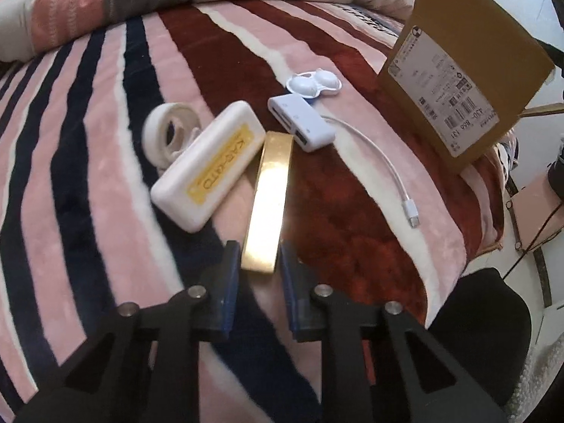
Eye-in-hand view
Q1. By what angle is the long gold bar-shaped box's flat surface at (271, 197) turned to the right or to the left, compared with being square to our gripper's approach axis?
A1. 3 deg right.

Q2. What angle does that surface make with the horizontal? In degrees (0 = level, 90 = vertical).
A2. 6 deg.

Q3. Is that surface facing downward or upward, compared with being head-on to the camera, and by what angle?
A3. 24 deg up.

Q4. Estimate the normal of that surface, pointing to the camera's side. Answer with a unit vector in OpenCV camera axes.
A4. x=0.14, y=-0.34, z=-0.93

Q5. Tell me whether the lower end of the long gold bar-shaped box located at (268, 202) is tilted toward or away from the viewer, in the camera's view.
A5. Toward.

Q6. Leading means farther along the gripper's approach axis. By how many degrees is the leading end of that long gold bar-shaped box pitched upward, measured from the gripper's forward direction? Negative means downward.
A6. 48

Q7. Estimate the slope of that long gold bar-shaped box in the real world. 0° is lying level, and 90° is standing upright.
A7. 4 deg.

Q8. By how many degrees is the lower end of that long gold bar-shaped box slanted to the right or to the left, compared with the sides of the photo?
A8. 11 deg left.

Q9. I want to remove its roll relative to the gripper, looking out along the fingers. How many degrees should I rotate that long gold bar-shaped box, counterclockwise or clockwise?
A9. Turn it 14 deg CCW.

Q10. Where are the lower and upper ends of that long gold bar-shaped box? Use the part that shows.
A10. (254, 272) and (281, 132)

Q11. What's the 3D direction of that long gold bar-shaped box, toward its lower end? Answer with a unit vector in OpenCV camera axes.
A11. x=-0.15, y=0.92, z=-0.36

